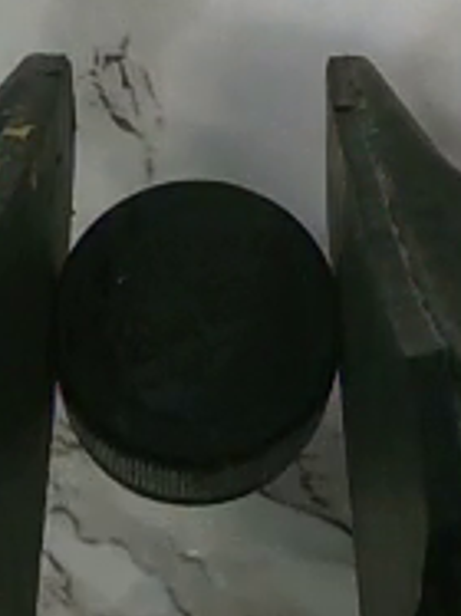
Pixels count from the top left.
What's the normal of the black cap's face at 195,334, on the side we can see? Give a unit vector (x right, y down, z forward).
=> x=0.06, y=-0.25, z=-0.97
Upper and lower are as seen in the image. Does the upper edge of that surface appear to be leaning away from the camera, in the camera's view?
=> Yes
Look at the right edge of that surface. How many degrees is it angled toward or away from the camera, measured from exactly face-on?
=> 2° away
